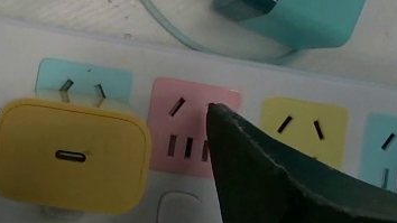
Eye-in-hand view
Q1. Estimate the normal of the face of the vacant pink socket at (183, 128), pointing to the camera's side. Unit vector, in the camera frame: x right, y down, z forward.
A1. (0.24, 0.10, -0.97)

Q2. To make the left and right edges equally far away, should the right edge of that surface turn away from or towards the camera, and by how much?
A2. turn it 12° towards the camera

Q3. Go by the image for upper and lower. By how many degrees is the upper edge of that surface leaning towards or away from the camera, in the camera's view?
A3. 8° towards

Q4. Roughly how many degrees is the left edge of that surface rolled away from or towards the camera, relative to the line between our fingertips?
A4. 4° towards

